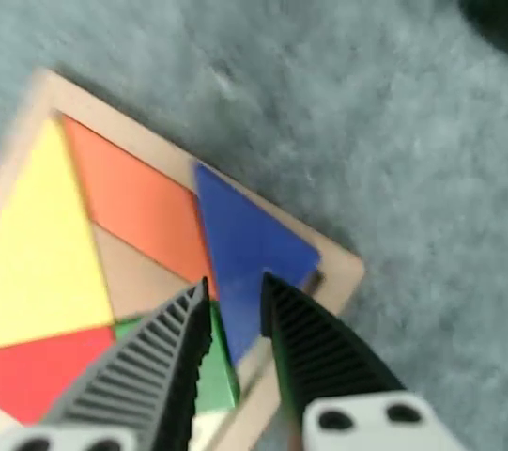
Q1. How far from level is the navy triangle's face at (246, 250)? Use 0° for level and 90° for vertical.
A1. 10°

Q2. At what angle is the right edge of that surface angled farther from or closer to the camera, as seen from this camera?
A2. 6° closer to the camera

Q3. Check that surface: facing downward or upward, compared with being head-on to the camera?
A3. downward

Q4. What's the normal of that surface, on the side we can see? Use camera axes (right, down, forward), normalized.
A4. (-0.08, 0.27, -0.96)

